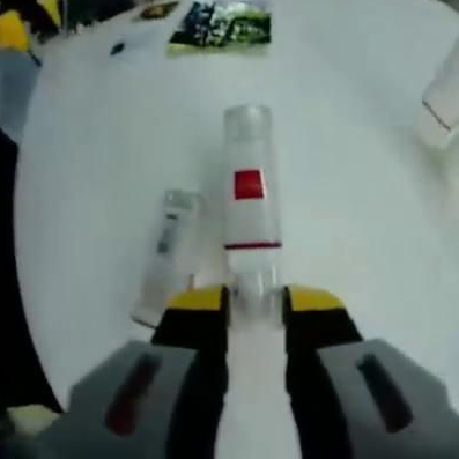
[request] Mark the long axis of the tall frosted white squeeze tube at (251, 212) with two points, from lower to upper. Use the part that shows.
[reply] (257, 318) and (245, 105)
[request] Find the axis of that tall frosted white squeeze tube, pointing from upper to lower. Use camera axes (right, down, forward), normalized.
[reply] x=0.03, y=0.99, z=-0.17
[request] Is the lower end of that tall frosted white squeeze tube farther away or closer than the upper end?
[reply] closer
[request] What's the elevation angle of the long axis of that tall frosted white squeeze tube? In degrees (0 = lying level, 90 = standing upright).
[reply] 3 degrees
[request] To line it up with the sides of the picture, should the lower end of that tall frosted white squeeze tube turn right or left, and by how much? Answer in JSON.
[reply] {"turn": "left", "degrees": 3}
